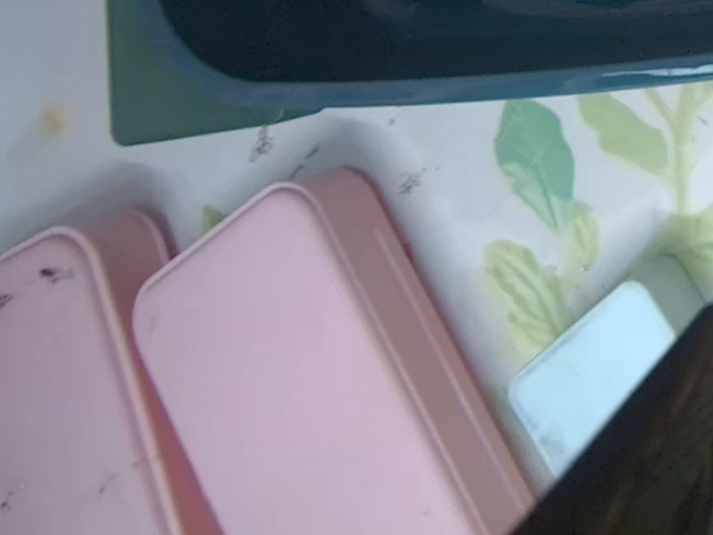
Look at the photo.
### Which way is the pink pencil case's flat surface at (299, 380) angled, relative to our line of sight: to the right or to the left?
Left

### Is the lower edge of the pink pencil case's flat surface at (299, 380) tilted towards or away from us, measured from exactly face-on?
Away

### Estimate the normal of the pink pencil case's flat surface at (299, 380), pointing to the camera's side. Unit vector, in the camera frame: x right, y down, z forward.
(-0.69, 0.25, -0.68)

